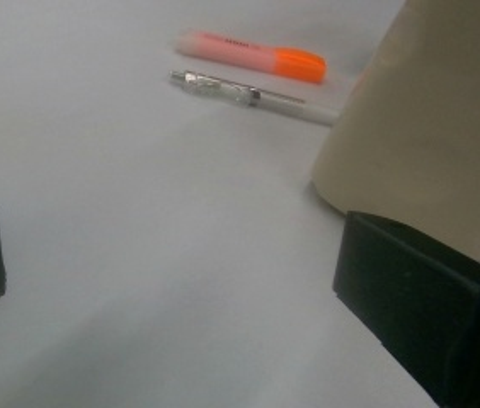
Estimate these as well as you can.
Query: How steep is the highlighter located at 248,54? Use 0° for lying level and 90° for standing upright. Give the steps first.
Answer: Ends: right 325,70; left 177,39
Axis, left to right (right, down, forward): x=0.95, y=0.24, z=0.19
Up: x=0.30, y=-0.68, z=-0.67
Result: 0°
